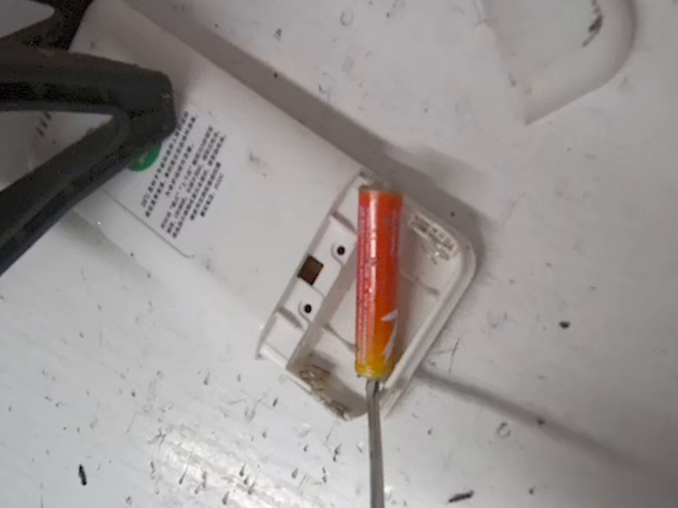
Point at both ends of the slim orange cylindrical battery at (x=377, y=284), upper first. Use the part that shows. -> (x=380, y=185) and (x=375, y=379)
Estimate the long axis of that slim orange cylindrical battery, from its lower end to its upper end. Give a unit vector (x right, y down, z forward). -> x=0.02, y=-1.00, z=-0.08
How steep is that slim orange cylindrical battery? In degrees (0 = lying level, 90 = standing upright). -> 10 degrees
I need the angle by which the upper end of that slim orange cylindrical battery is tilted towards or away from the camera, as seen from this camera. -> towards the camera by 7 degrees
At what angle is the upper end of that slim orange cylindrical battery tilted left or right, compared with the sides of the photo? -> right by 2 degrees
